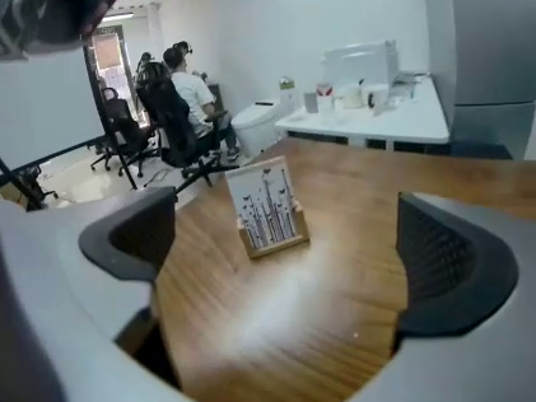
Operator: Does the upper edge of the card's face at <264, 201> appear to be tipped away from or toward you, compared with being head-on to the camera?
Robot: toward me
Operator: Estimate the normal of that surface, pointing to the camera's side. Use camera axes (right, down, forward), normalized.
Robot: x=0.12, y=0.42, z=-0.90
